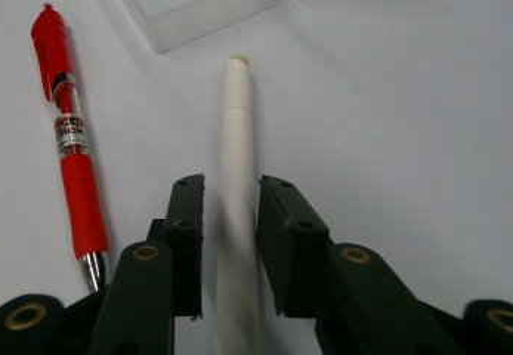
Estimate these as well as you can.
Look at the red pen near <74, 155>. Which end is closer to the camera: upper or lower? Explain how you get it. Ends: lower <101, 290>; upper <44, 5>
Axis, upper to lower (right, down, forward): (0.38, 0.87, -0.32)
Result: Lower.
